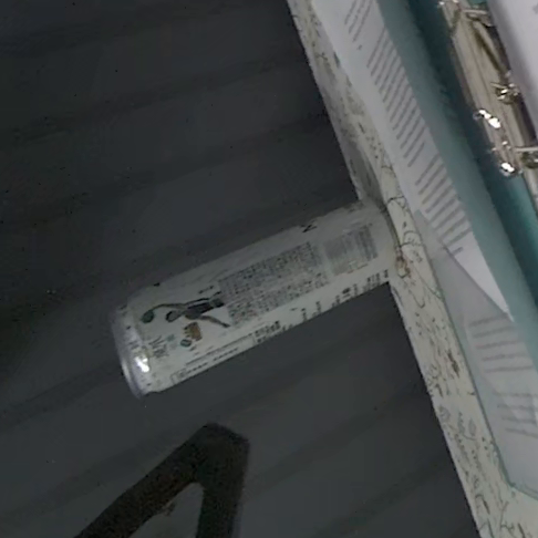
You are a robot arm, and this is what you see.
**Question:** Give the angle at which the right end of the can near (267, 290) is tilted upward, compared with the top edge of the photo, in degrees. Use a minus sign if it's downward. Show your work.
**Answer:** Ends: right (391, 230); left (119, 361)
Result: 26

